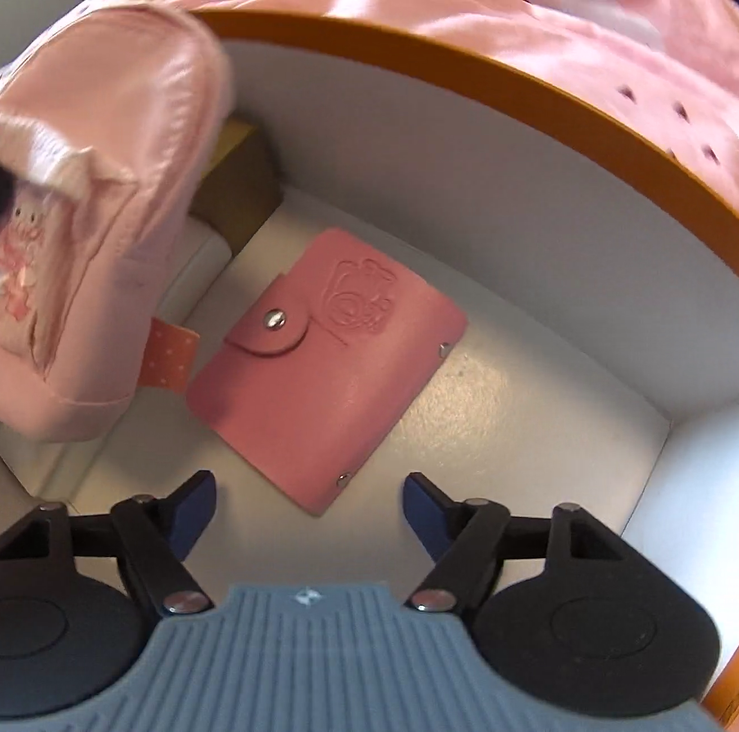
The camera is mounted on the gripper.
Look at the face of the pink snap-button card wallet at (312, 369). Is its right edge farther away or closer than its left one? Closer
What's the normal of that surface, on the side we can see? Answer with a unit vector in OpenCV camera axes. [-0.12, -0.22, -0.97]
